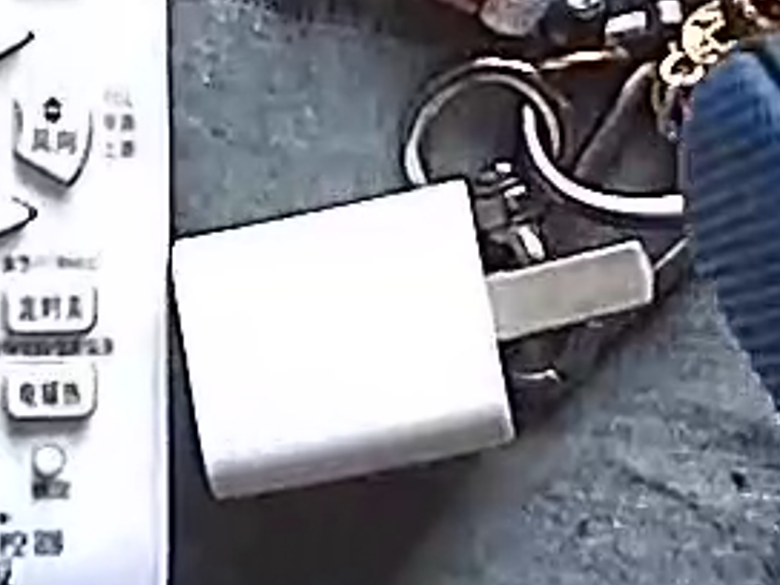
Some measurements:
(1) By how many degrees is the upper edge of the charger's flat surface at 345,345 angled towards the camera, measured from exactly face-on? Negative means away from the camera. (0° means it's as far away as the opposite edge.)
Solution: -1
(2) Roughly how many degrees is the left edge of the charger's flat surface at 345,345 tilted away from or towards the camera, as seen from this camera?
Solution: 4 deg away.
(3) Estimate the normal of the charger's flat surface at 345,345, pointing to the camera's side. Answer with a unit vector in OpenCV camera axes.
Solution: (-0.04, -0.04, -1.00)
